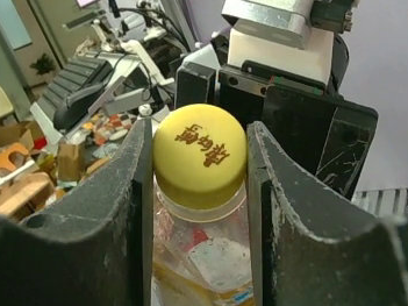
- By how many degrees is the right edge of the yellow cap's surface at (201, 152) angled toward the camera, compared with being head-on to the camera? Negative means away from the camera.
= 1
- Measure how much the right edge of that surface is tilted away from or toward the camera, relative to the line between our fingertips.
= 0°
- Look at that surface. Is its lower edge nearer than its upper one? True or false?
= true
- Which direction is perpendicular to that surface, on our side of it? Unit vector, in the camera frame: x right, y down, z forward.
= [-0.02, -0.33, -0.95]
